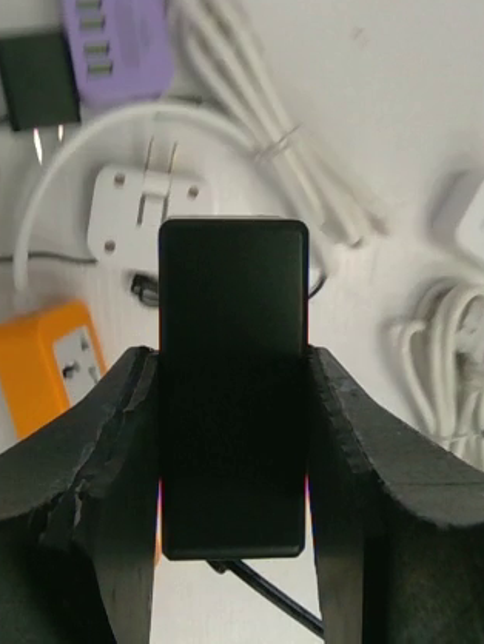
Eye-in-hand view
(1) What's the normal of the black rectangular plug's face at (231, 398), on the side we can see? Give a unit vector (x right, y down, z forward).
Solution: [0.01, 0.15, -0.99]
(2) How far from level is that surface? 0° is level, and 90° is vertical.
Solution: 12°
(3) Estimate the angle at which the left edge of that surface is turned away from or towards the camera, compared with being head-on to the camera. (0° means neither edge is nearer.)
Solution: 0°
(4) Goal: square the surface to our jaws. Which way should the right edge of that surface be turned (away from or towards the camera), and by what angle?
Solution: turn it 2° towards the camera
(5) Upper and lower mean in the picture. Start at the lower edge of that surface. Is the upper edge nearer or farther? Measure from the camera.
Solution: nearer
